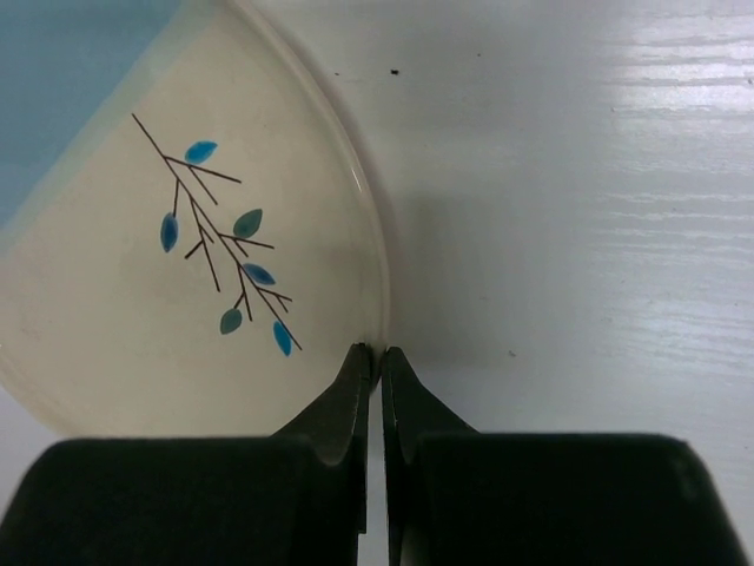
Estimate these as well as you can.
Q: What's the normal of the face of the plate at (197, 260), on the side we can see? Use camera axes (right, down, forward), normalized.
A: [-0.31, 0.33, -0.89]
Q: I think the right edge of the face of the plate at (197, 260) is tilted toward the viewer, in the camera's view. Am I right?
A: yes
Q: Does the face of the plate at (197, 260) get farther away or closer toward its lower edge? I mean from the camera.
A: farther away
